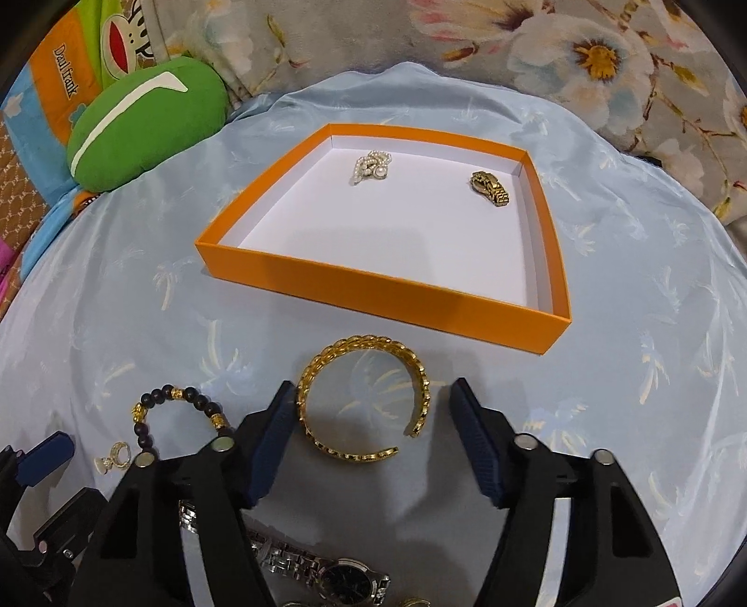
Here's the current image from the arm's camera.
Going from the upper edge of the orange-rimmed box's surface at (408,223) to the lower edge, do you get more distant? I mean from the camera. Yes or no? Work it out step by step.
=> Normal (right, down, forward): (-0.04, -0.59, -0.81)
Result: no
